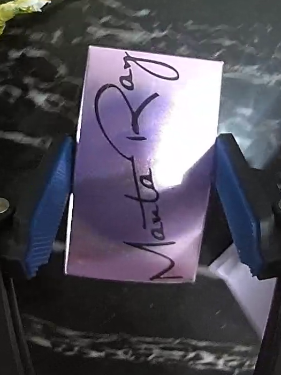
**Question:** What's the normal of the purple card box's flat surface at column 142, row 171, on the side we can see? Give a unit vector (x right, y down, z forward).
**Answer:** (0.09, 0.23, -0.97)

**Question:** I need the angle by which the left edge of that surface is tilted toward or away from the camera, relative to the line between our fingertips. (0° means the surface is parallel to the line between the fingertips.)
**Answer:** 6° toward the camera

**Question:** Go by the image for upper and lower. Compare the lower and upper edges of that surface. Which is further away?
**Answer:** the lower edge

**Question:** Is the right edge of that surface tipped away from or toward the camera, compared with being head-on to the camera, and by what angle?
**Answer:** 6° away from the camera

